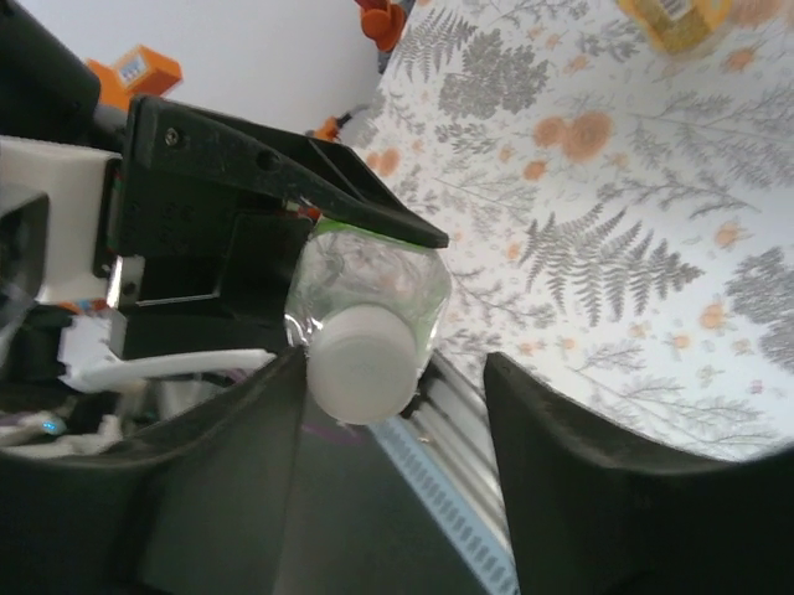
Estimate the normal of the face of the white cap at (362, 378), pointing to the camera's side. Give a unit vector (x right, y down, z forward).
[0.08, 0.28, -0.96]

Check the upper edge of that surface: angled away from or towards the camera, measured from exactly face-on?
Towards the camera

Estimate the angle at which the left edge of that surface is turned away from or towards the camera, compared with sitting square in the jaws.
Towards the camera by 5°

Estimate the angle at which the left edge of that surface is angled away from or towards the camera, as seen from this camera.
Towards the camera by 1°

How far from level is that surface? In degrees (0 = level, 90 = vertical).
59°

